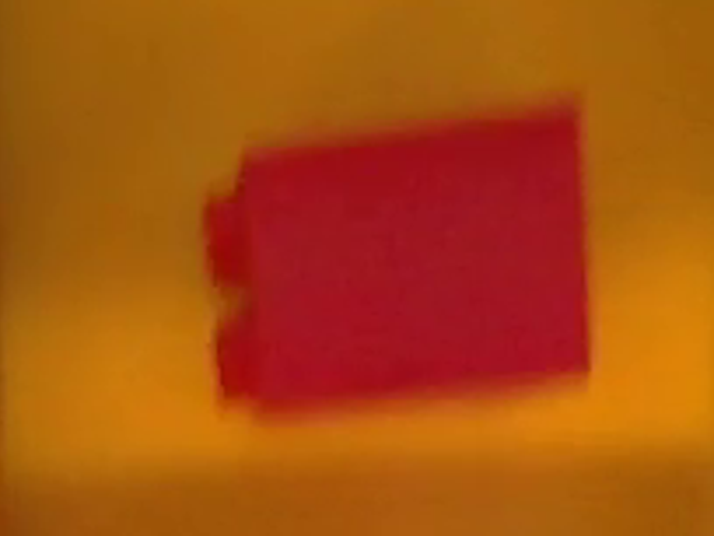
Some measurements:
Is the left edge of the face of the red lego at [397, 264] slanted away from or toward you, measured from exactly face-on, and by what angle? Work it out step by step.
Normal (right, down, forward): (0.08, -0.15, -0.99)
Result: toward me by 6°
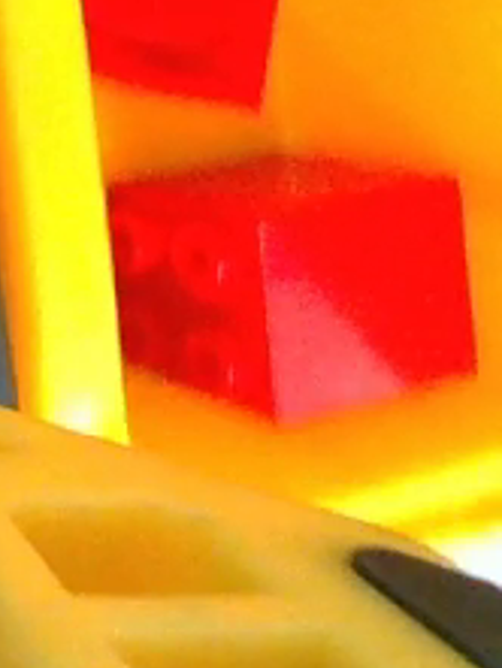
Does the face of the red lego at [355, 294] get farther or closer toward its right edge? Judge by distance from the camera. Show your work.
Normal (right, down, forward): (0.68, 0.20, -0.70)
Result: farther
